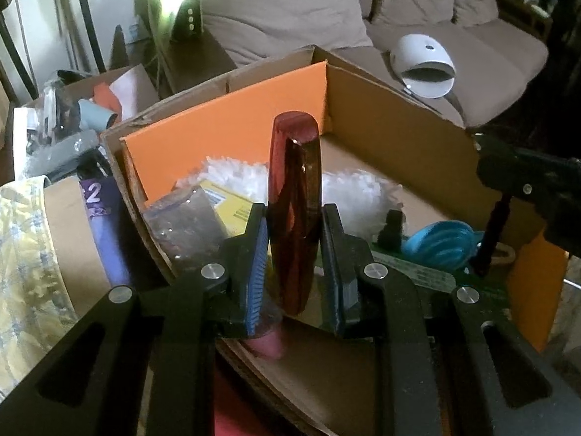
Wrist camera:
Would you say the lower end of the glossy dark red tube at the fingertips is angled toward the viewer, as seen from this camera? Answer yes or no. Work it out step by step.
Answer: Ends: lower (292, 314); upper (299, 111)
Axis, upper to lower (right, down, forward): x=-0.02, y=0.87, z=0.49
Result: No
